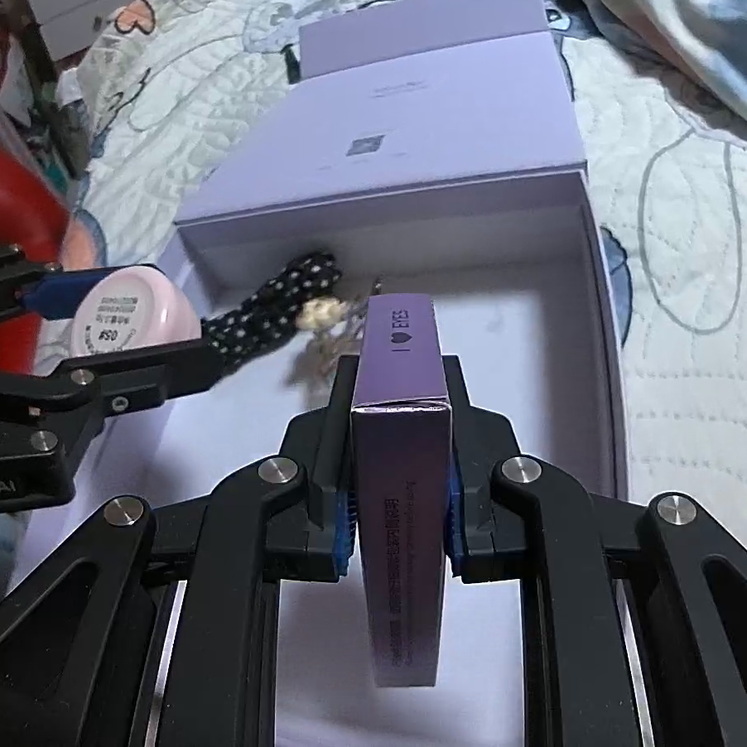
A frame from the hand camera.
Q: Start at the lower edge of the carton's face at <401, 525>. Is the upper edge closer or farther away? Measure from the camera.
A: Closer
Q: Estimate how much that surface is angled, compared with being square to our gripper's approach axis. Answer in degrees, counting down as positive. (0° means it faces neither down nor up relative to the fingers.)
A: -1
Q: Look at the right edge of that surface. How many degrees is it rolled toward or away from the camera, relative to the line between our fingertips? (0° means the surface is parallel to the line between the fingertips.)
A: Toward by 2 deg
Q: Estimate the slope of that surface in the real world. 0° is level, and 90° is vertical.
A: 57 deg
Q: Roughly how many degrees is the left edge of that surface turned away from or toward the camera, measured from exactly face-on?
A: Away by 2 deg
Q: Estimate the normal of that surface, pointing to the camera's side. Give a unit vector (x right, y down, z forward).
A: (-0.07, 0.49, -0.87)
